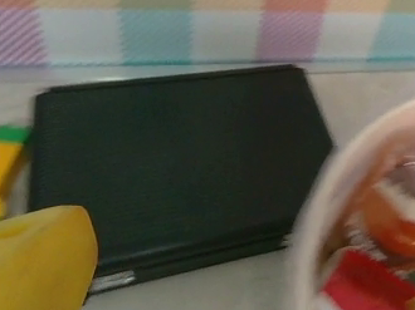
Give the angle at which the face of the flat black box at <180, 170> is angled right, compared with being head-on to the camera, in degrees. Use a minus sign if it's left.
0
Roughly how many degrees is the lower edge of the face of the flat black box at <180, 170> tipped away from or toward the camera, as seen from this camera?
31 deg toward the camera
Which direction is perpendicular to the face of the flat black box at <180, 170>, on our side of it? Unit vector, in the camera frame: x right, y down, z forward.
[0.04, -0.54, -0.84]
